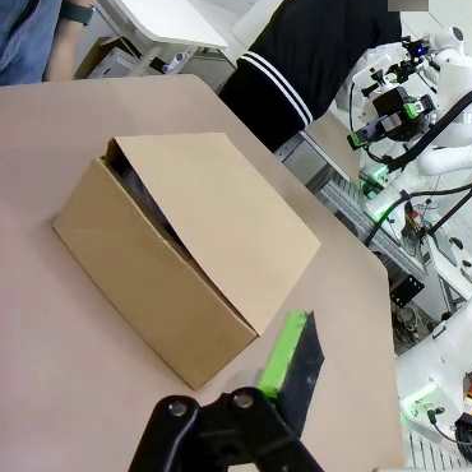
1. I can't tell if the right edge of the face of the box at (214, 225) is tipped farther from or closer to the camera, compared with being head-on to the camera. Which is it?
Farther.
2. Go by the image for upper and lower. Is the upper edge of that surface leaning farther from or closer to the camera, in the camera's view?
Farther.
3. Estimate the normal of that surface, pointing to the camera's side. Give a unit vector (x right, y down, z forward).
[0.63, -0.64, -0.44]
